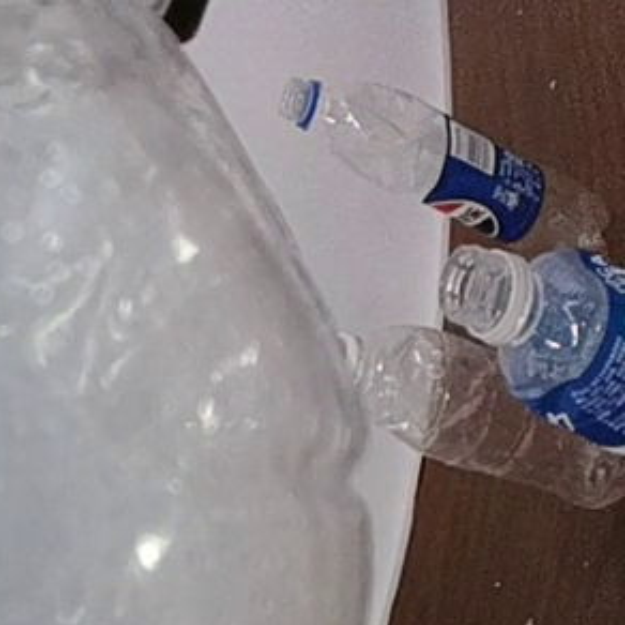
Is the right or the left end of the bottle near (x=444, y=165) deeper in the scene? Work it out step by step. Ends: right (x=598, y=255); left (x=283, y=93)
Axis, left to right (right, down, forward): (0.90, 0.35, 0.27)
Result: Right.
